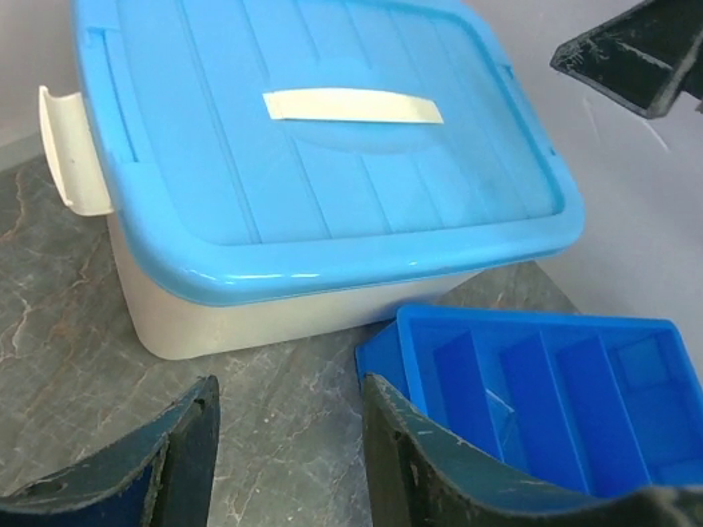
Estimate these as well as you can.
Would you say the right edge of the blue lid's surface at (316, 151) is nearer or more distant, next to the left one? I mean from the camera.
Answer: more distant
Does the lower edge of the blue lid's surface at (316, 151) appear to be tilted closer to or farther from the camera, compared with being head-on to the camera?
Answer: closer to the camera
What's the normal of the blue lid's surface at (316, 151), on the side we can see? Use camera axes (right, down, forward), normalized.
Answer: x=0.45, y=-0.49, z=-0.75
